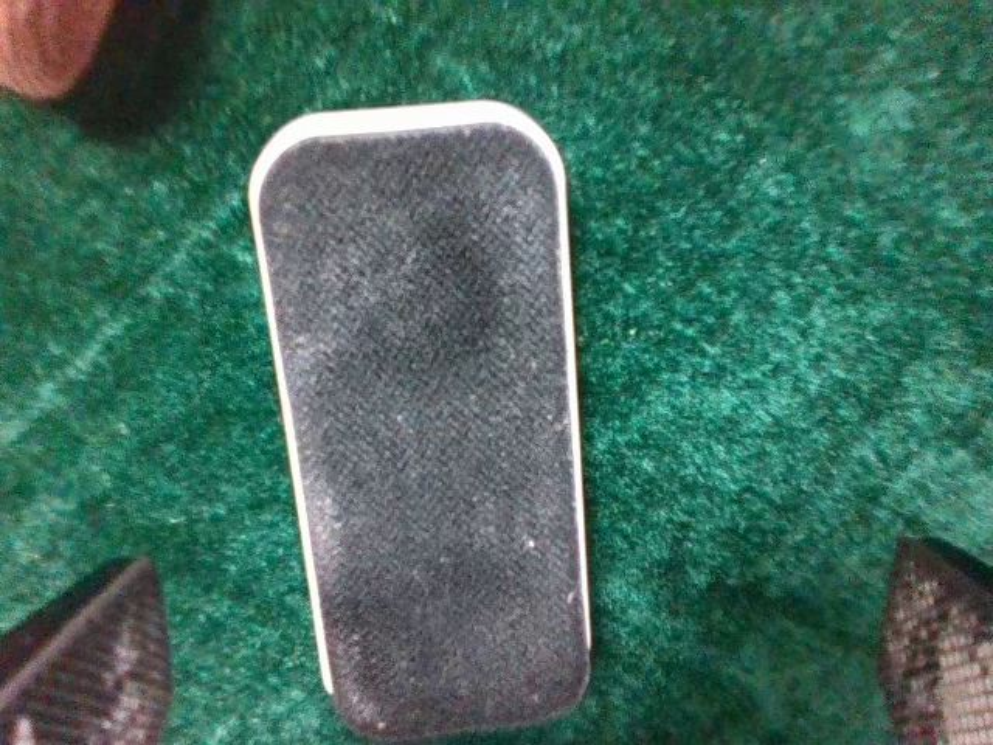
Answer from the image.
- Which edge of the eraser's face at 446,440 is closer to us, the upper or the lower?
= Upper
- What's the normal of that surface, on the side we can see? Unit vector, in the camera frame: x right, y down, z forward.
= (0.10, 0.28, -0.96)
